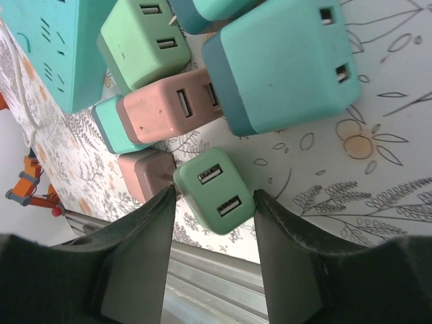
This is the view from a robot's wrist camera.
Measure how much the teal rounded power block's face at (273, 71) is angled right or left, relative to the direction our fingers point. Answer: left by 40°
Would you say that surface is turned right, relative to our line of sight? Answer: no
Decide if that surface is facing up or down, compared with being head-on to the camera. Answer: down
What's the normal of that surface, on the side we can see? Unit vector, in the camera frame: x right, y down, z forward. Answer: (-0.63, 0.41, -0.66)
